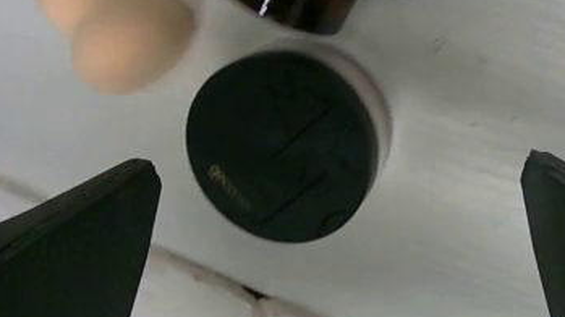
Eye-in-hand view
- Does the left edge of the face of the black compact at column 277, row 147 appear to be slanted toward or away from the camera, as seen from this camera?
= Away
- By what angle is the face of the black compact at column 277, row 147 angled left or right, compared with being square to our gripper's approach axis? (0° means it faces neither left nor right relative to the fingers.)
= Left by 19°
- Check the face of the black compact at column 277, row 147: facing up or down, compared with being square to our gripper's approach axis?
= Up
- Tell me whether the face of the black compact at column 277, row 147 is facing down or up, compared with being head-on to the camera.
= Down
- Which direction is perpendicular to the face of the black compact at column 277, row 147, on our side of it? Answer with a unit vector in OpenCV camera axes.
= x=-0.38, y=0.35, z=-0.85
